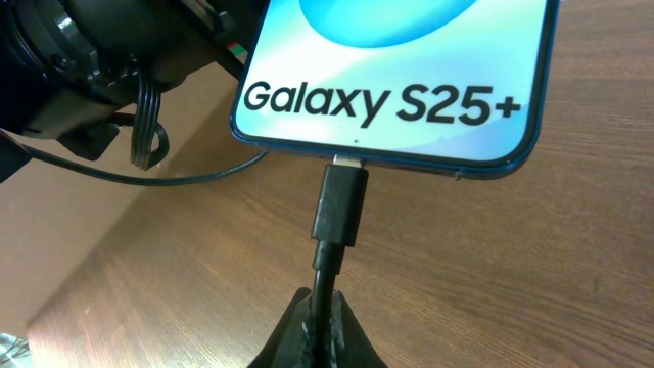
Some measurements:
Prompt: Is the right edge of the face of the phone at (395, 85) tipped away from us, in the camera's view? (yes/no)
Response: No.

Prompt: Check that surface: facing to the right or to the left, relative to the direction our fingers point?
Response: Left.

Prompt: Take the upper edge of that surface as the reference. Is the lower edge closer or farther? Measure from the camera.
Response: Closer.

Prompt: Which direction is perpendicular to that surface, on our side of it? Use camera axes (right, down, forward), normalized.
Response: (-0.39, -0.23, -0.89)

